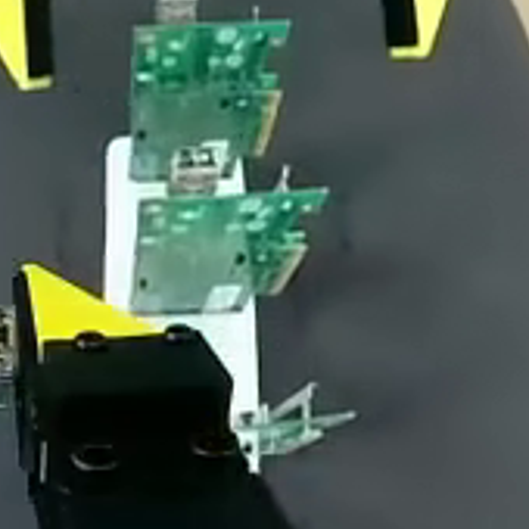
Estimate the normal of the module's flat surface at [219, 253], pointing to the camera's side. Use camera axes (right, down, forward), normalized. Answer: [0.11, 0.92, -0.38]
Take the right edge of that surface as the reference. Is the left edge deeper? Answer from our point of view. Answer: No.
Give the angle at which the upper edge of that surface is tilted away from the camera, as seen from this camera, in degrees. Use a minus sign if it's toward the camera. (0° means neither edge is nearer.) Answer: -66
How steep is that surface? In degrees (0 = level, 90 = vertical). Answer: 89 deg.
